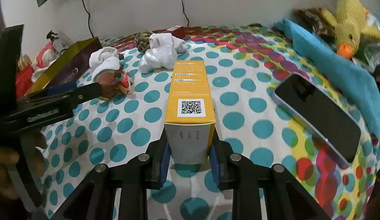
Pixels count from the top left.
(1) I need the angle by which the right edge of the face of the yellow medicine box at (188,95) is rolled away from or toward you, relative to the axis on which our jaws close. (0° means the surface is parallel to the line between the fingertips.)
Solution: 2° toward
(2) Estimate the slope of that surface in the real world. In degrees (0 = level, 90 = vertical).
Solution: 9°
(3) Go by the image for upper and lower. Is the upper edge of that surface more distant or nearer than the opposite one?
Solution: more distant
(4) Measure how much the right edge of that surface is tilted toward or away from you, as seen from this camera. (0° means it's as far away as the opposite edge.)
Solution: 4° toward
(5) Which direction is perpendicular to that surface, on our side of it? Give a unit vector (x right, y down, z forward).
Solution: (-0.04, -0.70, -0.71)
